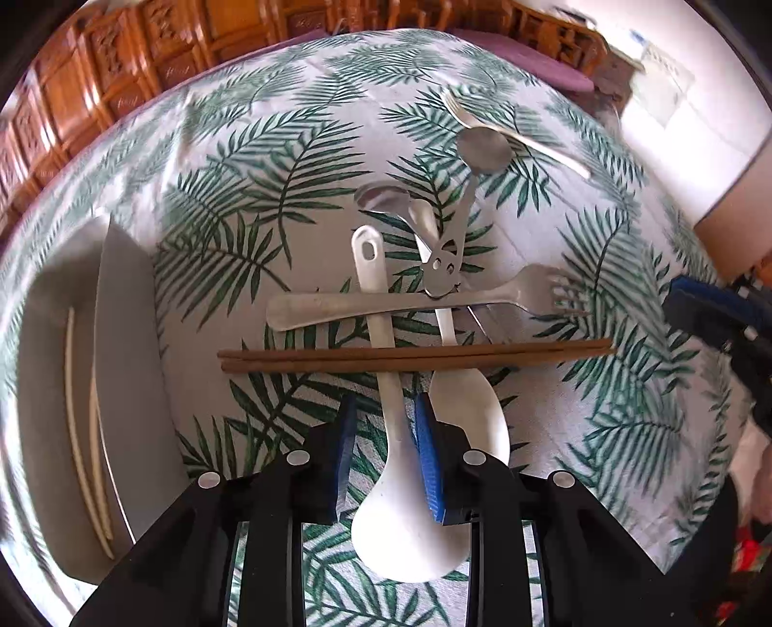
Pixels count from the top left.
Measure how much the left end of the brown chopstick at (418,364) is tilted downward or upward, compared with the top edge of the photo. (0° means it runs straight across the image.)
down by 2 degrees
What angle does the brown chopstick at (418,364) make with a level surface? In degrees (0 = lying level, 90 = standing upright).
2 degrees
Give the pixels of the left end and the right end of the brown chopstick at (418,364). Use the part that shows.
(221,366) and (613,350)
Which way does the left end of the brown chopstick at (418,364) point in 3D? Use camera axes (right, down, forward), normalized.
[-1.00, 0.03, 0.01]
